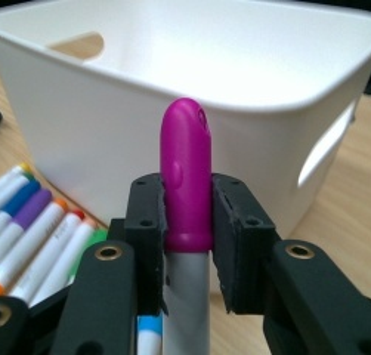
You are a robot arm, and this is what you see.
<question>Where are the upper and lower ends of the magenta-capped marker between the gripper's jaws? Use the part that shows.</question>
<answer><182, 98> and <194, 252></answer>
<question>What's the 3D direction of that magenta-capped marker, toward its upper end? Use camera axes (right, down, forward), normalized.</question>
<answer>[-0.07, -0.95, 0.31]</answer>
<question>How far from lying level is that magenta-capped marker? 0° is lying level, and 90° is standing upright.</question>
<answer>32 deg.</answer>
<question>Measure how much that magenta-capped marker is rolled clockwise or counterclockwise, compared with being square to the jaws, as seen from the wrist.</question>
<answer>CCW by 3 deg.</answer>
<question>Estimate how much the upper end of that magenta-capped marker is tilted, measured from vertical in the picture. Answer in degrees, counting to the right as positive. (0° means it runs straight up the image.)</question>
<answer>-5</answer>
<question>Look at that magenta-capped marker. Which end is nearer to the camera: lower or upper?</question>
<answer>Lower.</answer>
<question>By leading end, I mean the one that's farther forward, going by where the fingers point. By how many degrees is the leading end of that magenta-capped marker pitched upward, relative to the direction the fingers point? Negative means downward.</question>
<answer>54</answer>
